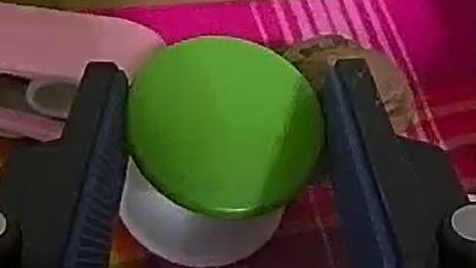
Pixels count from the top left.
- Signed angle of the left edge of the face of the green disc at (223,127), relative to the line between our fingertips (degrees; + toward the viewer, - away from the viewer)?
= 0
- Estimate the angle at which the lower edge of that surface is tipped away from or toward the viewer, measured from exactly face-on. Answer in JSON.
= {"direction": "toward", "degrees": 24}
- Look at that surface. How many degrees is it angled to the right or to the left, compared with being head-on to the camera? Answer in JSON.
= {"direction": "right", "degrees": 1}
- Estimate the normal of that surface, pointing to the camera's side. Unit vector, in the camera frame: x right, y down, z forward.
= (0.03, -0.40, -0.92)
